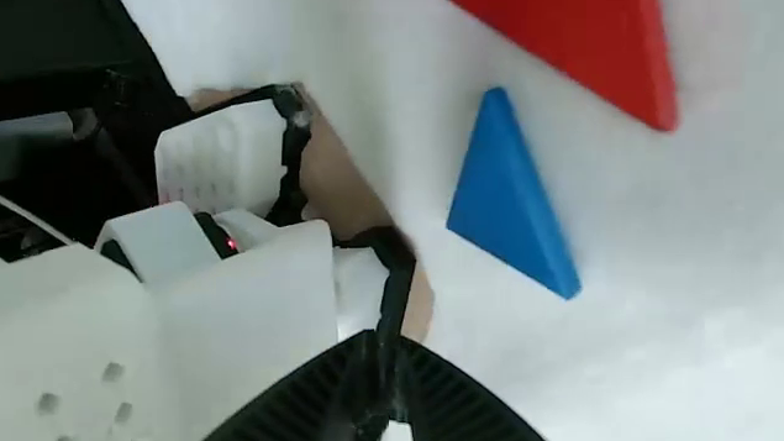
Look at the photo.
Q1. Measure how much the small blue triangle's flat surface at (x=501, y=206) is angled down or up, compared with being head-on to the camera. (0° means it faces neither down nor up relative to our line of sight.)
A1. 18° down

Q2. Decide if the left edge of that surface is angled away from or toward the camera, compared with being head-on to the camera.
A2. away

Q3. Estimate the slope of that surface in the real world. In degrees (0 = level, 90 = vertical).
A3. 5°

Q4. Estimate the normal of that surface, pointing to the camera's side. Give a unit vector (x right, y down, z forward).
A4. (-0.69, 0.28, -0.66)

